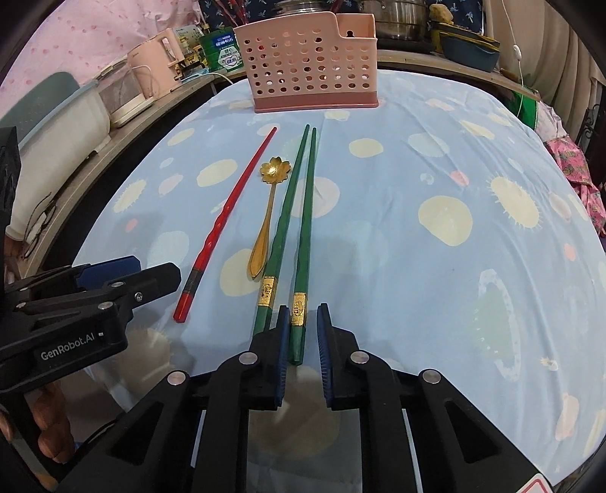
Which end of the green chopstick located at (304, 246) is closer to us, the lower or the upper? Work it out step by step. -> Ends: upper (314, 127); lower (294, 365)
Axis, lower to upper (right, down, forward): [0.07, -0.81, 0.59]
Result: lower
